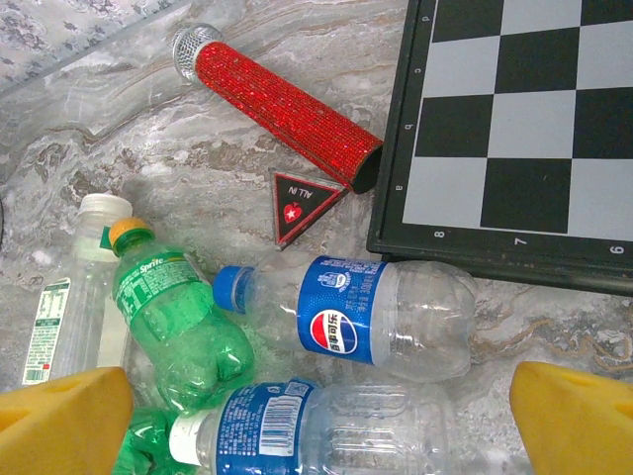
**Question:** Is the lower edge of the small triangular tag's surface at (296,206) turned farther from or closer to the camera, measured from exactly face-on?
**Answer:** closer

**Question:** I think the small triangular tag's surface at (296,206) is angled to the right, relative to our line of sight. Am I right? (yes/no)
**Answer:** no

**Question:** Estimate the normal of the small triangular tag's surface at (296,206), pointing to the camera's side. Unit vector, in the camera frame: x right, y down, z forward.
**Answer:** x=-0.38, y=-0.28, z=-0.88

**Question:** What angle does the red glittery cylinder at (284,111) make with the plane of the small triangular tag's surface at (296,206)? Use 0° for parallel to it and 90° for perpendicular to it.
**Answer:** 2°

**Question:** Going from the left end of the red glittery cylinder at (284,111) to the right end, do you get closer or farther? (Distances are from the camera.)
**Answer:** closer

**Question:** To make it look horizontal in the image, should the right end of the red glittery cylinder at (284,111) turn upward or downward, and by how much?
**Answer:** turn it up by 34°

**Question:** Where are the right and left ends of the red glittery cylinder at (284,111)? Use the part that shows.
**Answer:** (380,176) and (175,37)

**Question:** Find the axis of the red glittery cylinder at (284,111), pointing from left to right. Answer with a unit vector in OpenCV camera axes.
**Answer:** x=0.68, y=0.58, z=-0.44

